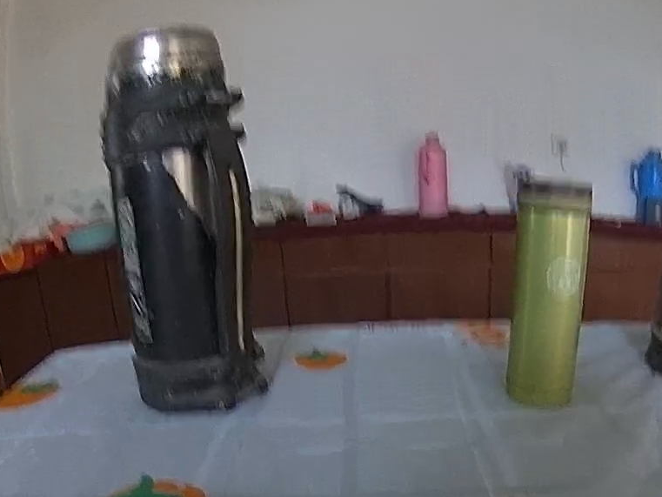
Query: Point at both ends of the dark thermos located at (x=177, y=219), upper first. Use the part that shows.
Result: (x=173, y=25) and (x=201, y=415)
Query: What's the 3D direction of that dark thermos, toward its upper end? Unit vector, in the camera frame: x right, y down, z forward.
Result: (-0.04, -0.99, -0.13)
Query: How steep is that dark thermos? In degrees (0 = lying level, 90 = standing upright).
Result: 88°
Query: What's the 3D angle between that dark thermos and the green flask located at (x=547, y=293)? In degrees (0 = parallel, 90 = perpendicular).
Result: 1°
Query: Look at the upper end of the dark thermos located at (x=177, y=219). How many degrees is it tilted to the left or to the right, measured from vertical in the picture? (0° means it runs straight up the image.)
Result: left by 4°
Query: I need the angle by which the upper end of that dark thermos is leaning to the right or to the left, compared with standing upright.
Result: right by 2°
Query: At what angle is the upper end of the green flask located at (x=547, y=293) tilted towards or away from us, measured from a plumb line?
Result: away by 2°
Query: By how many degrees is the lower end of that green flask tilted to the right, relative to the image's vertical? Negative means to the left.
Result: -6
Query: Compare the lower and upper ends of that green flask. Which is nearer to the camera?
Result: upper
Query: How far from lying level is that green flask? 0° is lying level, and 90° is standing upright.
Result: 87°
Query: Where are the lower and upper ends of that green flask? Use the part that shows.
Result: (x=533, y=407) and (x=557, y=180)
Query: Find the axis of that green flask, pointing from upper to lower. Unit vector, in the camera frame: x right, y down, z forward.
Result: (0.01, 0.99, 0.13)
